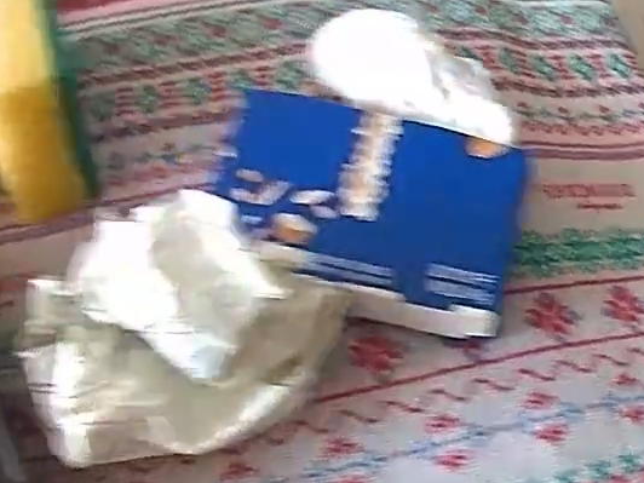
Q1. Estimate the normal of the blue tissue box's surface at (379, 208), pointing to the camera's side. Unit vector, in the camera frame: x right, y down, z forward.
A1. [-0.04, -0.45, -0.89]

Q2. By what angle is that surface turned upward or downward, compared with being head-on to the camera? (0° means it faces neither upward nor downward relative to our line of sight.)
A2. 29° up

